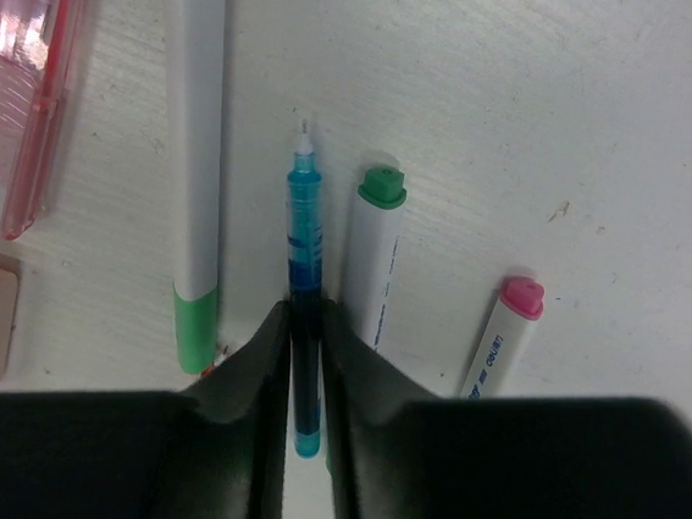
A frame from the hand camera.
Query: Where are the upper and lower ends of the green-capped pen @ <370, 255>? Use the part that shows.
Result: <380, 165> and <360, 346>
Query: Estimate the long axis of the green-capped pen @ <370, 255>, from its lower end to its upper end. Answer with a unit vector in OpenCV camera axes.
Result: (0.06, -0.79, -0.61)
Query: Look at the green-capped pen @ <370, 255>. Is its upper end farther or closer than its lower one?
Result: Closer
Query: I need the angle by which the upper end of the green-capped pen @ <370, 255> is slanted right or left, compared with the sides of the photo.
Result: 6° right
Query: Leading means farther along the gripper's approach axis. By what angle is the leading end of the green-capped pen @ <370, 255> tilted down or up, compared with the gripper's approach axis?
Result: 75° up
